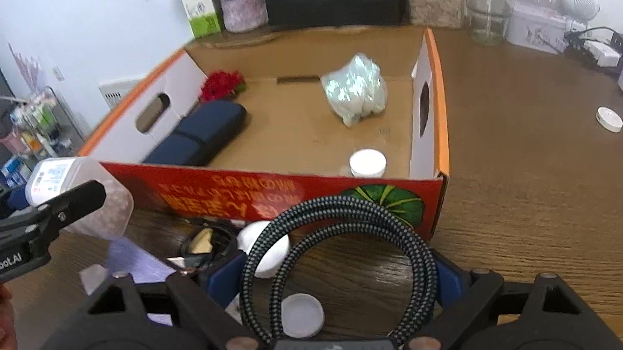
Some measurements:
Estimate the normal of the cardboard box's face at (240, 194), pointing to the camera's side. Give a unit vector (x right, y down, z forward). x=-0.22, y=0.77, z=-0.60
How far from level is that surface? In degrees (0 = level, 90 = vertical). 87 deg
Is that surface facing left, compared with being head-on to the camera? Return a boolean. true
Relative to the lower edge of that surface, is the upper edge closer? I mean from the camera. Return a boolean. true
